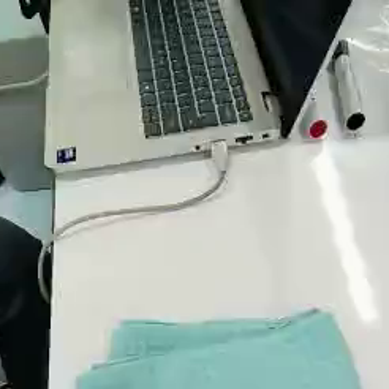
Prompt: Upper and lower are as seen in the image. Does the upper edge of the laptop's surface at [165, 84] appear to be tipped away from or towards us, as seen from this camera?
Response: away

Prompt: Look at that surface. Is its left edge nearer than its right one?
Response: no

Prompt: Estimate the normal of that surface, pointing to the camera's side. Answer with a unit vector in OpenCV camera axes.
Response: (-0.08, -0.75, -0.66)

